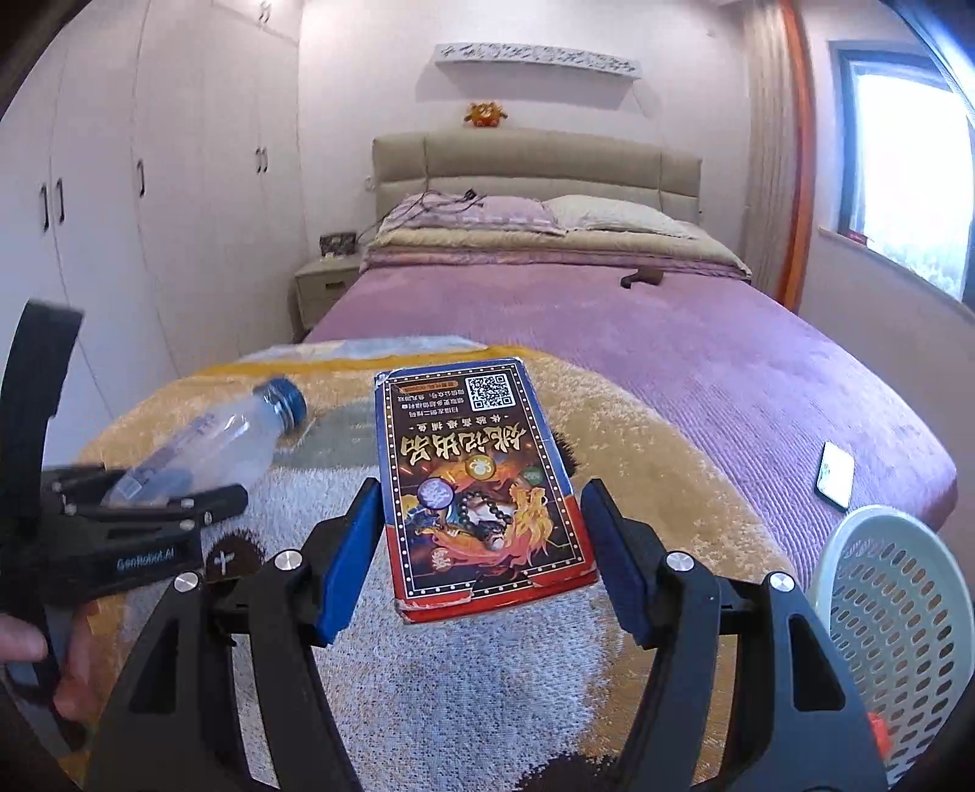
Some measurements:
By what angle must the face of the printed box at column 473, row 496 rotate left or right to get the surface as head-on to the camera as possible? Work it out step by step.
Normal (right, down, forward): (0.05, -0.66, -0.75)
Result: turn it left by 1°

